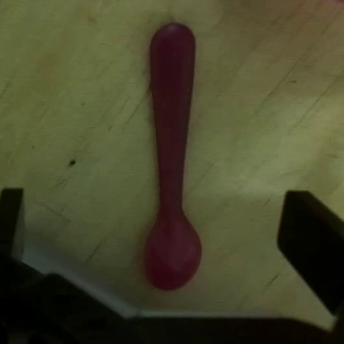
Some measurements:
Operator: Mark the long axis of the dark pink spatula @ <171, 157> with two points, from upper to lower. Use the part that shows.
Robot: <170, 24> and <172, 290>
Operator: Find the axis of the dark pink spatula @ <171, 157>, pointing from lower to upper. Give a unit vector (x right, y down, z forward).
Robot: x=0.00, y=-0.90, z=-0.43
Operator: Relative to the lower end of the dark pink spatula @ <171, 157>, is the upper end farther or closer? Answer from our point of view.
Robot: Closer.
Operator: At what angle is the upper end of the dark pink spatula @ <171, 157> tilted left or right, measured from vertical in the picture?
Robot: 0 degrees.
